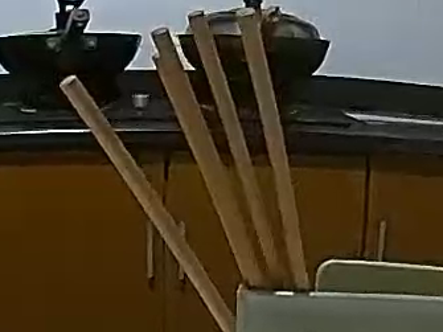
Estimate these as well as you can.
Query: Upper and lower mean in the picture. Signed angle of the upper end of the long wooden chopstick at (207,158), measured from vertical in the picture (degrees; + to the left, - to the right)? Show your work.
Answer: Ends: upper (153,30); lower (257,288)
Result: 22
